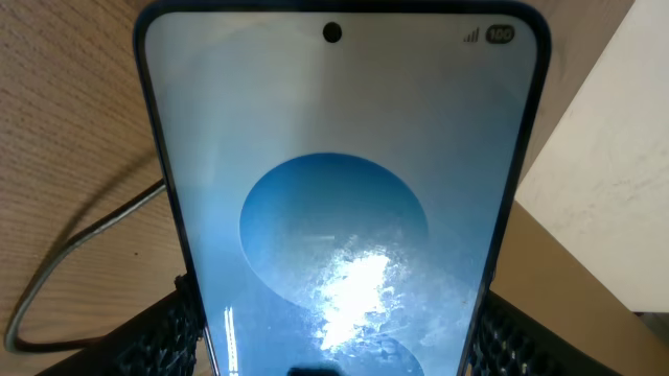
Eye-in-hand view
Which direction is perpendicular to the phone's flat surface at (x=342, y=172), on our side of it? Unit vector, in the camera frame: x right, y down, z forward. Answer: (-0.05, 0.45, -0.89)
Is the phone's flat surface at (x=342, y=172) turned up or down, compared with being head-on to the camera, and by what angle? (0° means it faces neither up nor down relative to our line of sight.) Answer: down by 24°
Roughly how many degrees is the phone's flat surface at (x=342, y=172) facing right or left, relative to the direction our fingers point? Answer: left by 2°
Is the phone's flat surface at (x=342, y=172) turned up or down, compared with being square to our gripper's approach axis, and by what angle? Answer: down by 1°
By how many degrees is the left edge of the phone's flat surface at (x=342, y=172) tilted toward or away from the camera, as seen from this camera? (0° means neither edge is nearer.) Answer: away by 2°
